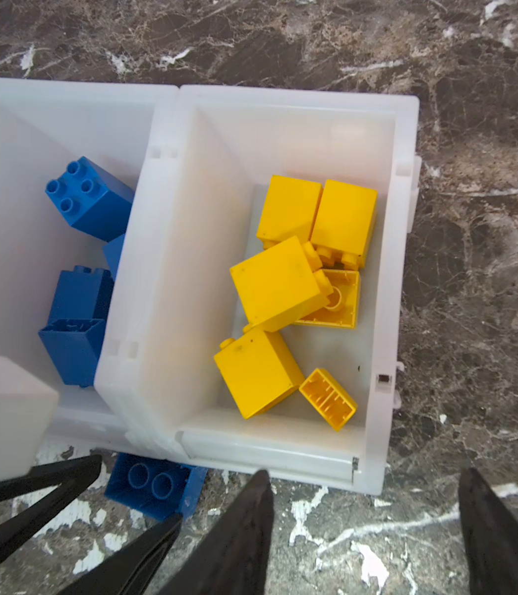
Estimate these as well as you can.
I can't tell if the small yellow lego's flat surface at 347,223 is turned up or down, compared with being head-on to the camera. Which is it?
up
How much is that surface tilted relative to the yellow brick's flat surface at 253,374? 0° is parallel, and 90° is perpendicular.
2°
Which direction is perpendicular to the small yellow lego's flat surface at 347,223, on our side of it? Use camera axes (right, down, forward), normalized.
[-0.34, -0.15, -0.93]
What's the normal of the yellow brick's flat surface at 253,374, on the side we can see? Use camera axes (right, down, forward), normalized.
[-0.36, -0.17, -0.92]
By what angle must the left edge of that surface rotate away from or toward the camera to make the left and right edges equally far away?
turn it 22° toward the camera
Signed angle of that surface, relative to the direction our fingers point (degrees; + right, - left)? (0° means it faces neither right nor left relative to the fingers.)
-6
